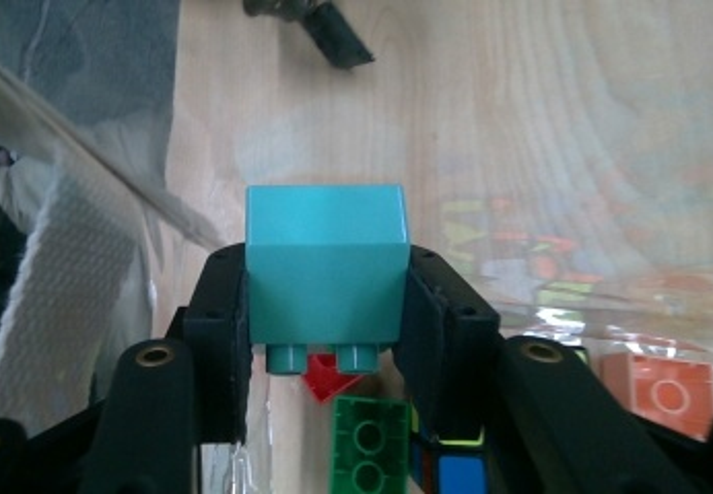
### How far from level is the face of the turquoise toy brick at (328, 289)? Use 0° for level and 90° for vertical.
24 degrees

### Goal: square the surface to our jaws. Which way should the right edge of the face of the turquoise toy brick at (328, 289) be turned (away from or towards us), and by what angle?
turn it away from us by 2 degrees

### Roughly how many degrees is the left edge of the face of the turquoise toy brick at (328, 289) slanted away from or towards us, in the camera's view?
towards by 4 degrees

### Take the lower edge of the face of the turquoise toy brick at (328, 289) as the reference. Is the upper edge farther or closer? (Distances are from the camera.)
closer

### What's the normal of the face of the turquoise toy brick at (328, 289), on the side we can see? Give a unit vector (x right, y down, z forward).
[0.13, 0.15, -0.98]

